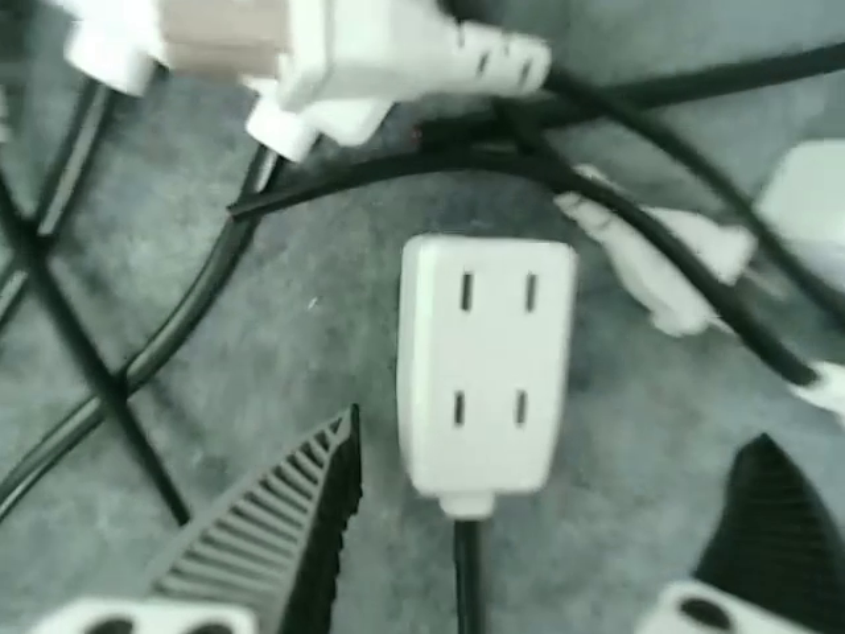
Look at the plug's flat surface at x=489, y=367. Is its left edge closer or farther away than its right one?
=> closer
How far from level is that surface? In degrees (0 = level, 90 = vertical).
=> 2°
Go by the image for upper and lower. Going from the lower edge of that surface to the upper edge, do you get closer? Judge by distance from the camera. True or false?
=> true
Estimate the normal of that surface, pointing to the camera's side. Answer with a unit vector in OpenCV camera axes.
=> [0.13, 0.25, -0.96]
